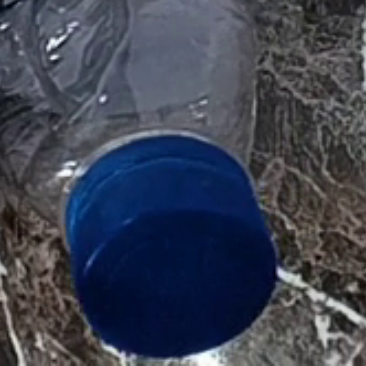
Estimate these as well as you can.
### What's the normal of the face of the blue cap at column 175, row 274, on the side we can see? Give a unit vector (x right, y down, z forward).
[0.03, 0.45, -0.89]

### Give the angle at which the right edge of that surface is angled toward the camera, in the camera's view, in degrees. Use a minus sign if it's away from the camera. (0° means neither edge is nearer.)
-1

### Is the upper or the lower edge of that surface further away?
lower

